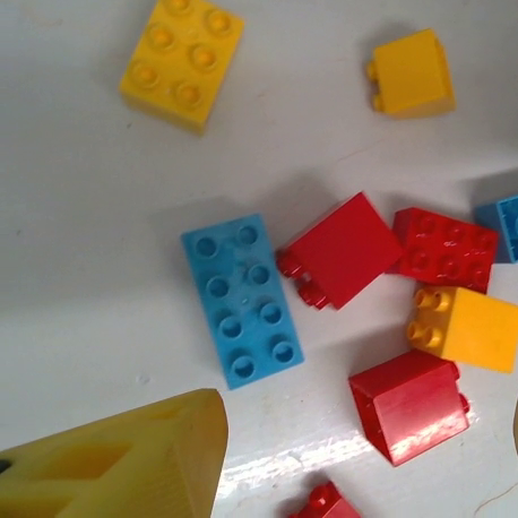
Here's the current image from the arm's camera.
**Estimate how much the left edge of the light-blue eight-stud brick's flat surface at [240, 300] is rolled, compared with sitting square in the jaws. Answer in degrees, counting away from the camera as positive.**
-23

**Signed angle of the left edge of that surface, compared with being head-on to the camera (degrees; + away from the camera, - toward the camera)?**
-7

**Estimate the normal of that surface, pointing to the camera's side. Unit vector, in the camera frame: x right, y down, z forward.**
x=0.15, y=0.01, z=-0.99

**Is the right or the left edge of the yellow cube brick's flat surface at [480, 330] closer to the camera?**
Left

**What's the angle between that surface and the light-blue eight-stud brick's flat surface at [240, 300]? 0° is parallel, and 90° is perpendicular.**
2 degrees

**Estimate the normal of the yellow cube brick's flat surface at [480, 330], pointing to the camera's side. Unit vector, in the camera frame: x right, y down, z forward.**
x=0.13, y=-0.02, z=-0.99

